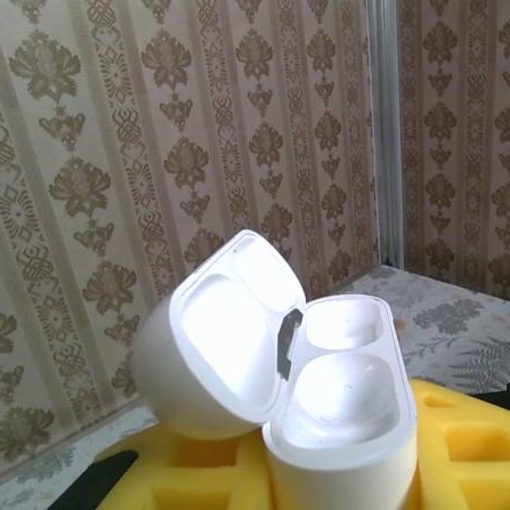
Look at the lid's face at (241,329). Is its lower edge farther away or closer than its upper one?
closer
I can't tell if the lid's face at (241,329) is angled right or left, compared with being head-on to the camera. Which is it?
right
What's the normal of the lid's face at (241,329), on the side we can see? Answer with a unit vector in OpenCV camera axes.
[0.72, -0.60, -0.33]
